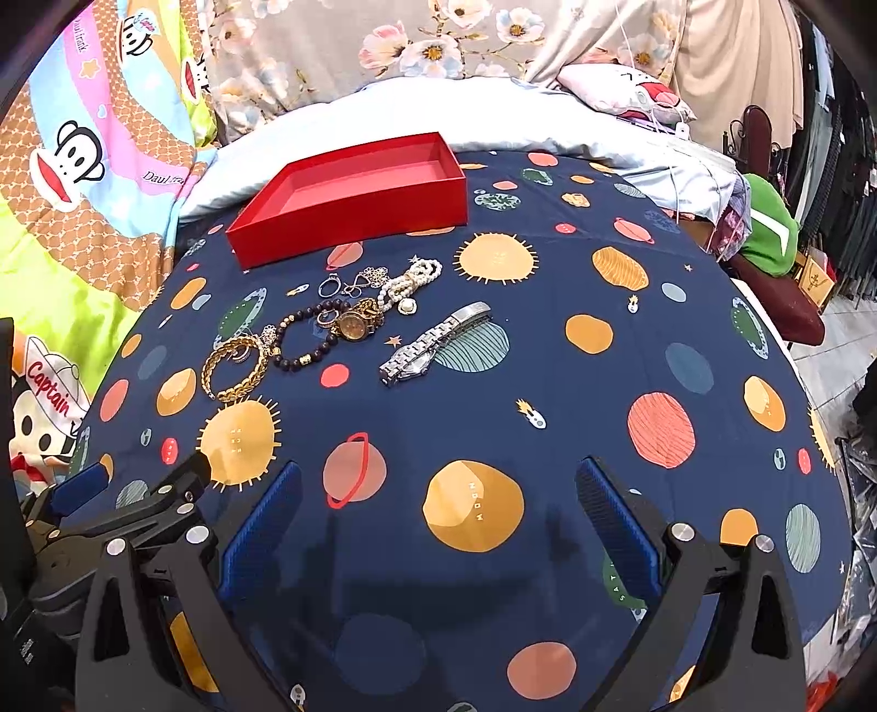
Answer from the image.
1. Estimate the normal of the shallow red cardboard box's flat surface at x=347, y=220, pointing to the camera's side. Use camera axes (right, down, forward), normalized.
(0.11, 0.77, -0.63)
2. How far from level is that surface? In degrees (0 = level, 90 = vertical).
88°
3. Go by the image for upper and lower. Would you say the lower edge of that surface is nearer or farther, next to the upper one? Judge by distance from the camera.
farther
